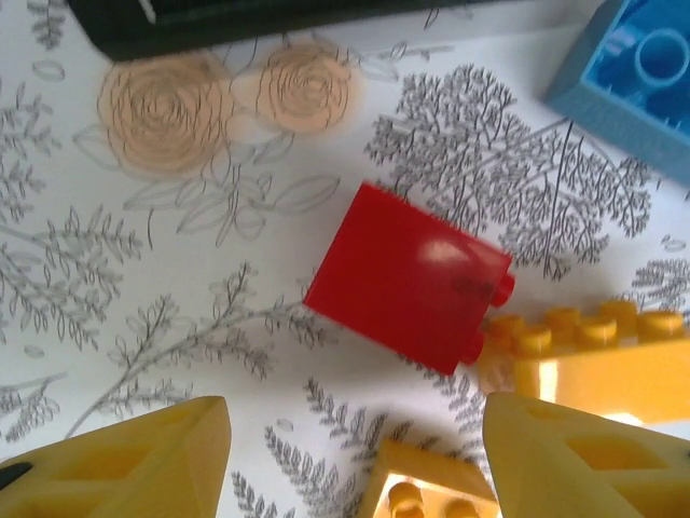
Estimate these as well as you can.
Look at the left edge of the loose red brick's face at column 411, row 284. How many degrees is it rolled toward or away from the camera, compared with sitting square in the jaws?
0 deg.

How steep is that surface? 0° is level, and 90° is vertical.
1 deg.

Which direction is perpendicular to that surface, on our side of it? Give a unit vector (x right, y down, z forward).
(-0.02, 0.03, -1.00)

